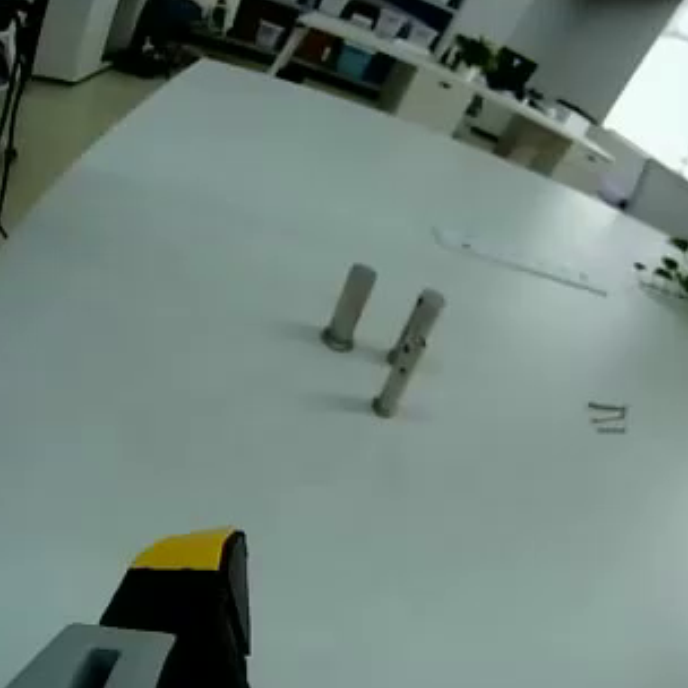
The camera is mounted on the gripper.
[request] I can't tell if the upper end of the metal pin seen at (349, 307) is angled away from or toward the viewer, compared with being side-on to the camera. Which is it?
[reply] toward
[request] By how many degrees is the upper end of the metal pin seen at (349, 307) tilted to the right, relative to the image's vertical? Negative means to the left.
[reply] 22
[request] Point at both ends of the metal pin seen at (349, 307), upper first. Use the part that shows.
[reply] (367, 265) and (332, 349)
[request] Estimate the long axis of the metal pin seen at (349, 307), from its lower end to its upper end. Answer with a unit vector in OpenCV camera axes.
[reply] x=0.32, y=-0.75, z=-0.58
